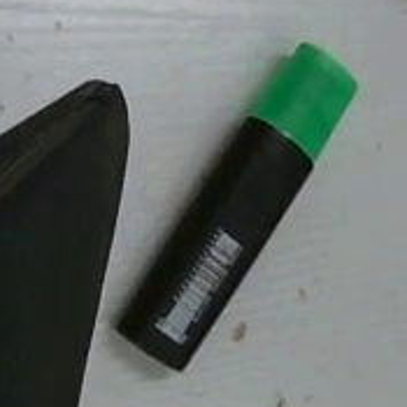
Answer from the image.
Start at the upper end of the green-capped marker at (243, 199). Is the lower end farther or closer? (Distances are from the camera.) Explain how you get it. Ends: lower (148, 353); upper (331, 56)
Axis, upper to lower (right, down, forward): x=-0.53, y=0.83, z=-0.21
Result: Closer.
